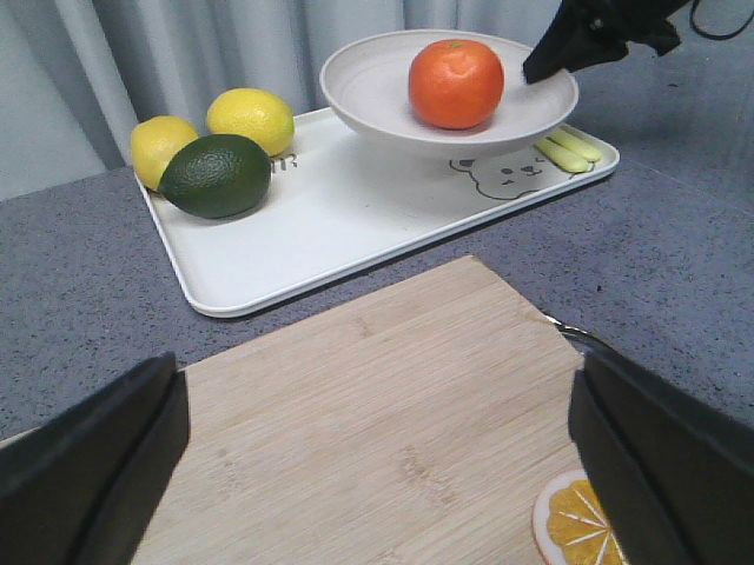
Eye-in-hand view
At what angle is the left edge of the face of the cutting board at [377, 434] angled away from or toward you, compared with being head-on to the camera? Away by 5°
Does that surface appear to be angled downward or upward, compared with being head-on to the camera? Up
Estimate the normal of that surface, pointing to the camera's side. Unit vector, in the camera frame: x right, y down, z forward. x=-0.07, y=-0.77, z=-0.64
